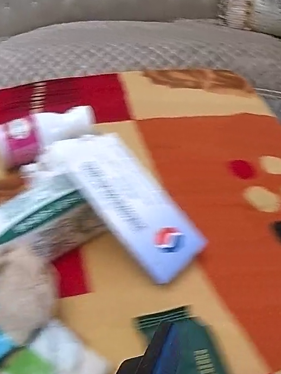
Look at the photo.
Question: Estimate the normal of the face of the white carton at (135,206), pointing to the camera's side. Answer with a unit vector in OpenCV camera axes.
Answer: (0.28, -0.32, -0.90)

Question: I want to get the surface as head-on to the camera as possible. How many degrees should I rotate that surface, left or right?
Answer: turn it left by 16°

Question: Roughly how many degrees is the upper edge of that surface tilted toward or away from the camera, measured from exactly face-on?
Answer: away from the camera by 16°

